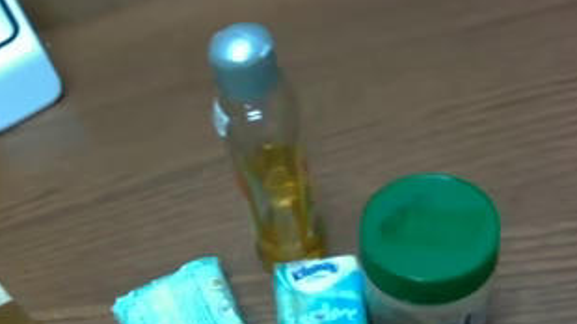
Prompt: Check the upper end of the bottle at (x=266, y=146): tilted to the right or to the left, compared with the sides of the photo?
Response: left

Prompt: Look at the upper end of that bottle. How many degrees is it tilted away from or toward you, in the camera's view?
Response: 37° toward

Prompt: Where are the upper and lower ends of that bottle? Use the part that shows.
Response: (x=233, y=25) and (x=298, y=262)

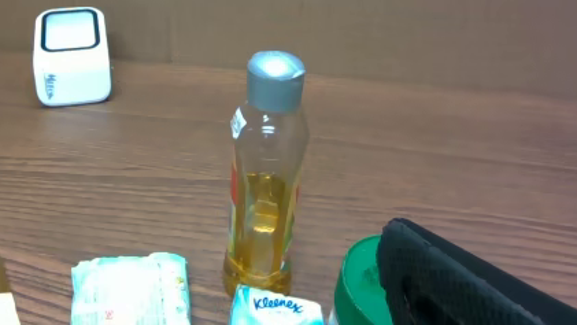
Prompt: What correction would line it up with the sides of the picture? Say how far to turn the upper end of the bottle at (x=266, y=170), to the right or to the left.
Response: turn it 5° left

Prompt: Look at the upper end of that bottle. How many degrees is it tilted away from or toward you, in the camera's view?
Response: 31° toward

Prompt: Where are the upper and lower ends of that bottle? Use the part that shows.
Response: (x=277, y=51) and (x=254, y=300)

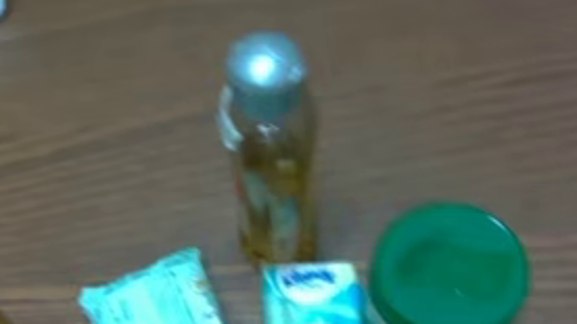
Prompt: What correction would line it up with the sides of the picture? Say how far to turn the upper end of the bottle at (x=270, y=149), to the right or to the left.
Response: turn it 4° right

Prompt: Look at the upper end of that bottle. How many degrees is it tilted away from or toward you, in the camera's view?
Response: 49° toward

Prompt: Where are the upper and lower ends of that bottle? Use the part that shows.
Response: (x=261, y=33) and (x=279, y=262)

